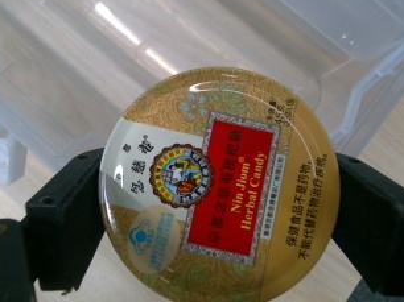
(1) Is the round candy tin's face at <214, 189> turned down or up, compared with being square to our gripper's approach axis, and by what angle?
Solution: 22 degrees up
